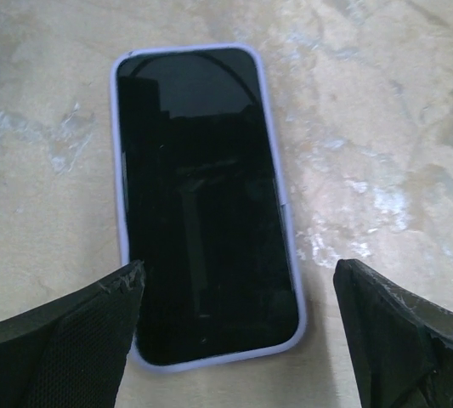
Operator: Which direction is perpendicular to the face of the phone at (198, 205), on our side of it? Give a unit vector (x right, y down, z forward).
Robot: x=-0.01, y=-0.27, z=-0.96
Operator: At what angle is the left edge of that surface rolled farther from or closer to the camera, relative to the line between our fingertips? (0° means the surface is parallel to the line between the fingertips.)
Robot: closer by 5°
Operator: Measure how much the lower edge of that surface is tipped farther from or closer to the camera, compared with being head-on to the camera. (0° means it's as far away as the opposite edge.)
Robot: closer by 16°
